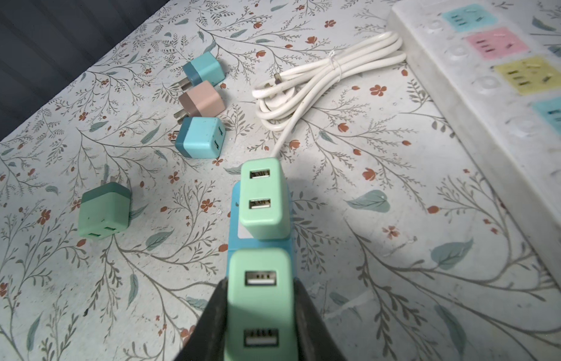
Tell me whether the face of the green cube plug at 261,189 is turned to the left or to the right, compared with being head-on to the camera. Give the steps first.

Normal (right, down, forward): x=-0.14, y=-0.43, z=-0.89
Result: to the left

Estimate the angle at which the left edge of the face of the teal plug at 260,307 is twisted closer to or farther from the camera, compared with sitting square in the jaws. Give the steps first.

Normal (right, down, forward): x=0.05, y=-0.42, z=-0.91
Line between the fingertips: x=0.99, y=0.00, z=0.10
Result: 2° farther from the camera

